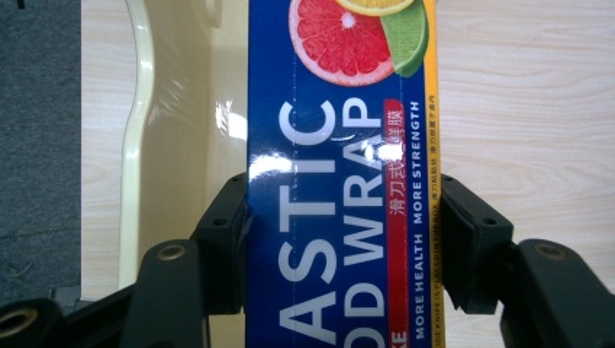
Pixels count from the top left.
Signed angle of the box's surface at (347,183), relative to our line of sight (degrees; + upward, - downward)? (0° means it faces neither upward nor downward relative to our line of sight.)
3

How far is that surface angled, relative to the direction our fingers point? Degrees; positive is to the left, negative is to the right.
-1

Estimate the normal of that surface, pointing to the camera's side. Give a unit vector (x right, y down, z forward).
[0.02, -0.09, -1.00]

